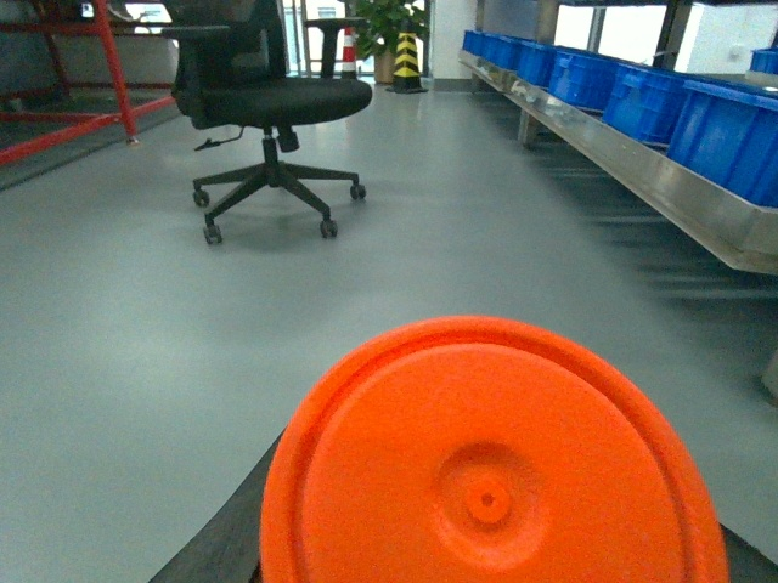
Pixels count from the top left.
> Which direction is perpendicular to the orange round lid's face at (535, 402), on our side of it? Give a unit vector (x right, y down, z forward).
x=-0.09, y=-0.12, z=-0.99
